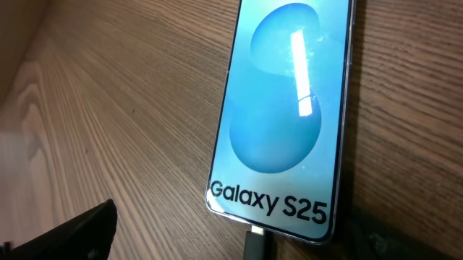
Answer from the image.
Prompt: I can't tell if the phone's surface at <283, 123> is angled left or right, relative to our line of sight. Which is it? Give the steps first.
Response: Normal (right, down, forward): [-0.57, -0.24, -0.79]
Result: left

